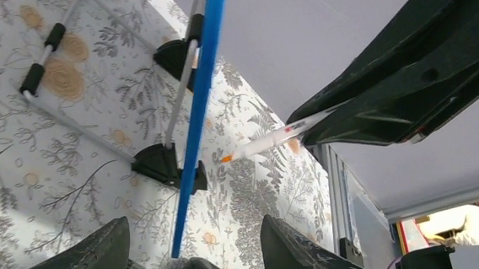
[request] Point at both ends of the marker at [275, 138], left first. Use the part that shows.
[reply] [221, 162] and [333, 111]
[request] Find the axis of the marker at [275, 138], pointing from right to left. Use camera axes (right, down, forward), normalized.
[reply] x=-0.87, y=0.38, z=-0.30
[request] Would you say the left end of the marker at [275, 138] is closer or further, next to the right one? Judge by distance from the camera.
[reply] Closer.
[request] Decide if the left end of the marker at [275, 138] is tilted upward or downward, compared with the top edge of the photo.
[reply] Down.
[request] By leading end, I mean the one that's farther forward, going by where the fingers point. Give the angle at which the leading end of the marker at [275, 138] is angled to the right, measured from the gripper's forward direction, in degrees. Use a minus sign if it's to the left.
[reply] 65
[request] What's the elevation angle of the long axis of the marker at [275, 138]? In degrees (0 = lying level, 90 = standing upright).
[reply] 44 degrees.
